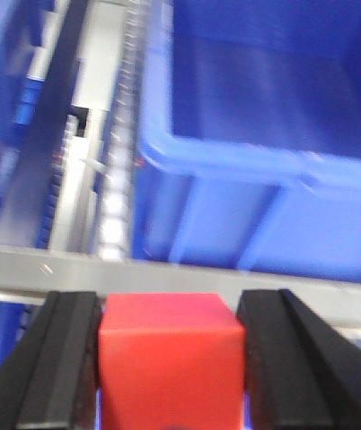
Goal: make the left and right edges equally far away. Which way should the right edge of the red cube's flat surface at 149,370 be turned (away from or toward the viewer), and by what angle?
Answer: Turn it 2° toward the viewer
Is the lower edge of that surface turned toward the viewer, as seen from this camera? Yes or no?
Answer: No
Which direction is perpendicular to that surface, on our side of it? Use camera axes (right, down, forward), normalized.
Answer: (0.09, 0.28, -0.96)
